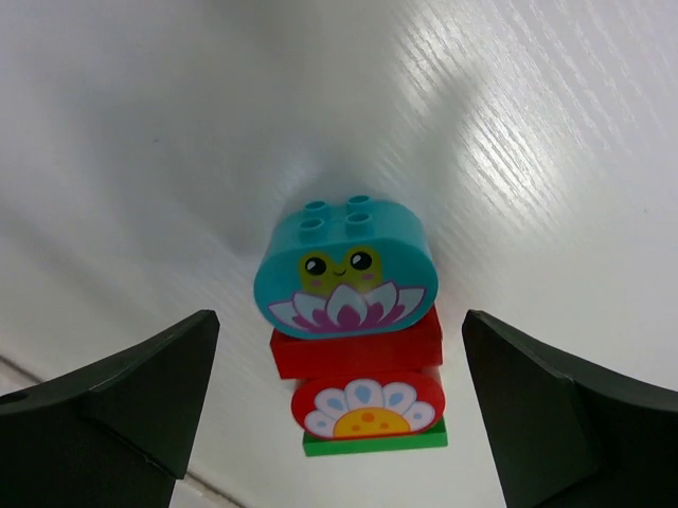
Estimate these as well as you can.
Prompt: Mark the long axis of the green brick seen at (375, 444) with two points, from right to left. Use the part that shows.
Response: (447, 439) and (303, 449)

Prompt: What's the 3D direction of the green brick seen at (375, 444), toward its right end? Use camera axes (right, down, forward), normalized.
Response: x=0.99, y=-0.12, z=-0.12

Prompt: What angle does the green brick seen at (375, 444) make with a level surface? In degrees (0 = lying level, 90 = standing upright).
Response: 0°

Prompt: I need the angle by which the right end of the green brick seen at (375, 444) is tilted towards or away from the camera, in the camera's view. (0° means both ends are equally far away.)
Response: towards the camera by 5°

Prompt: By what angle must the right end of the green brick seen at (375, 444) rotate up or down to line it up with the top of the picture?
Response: turn it down by 4°

